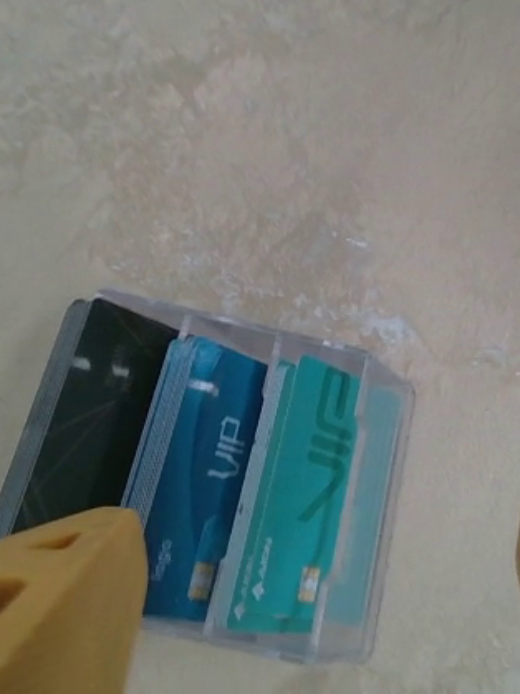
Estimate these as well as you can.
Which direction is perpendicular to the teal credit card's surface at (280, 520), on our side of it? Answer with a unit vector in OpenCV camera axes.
x=0.54, y=-0.05, z=-0.84
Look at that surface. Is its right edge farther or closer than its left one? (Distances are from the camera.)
Farther.
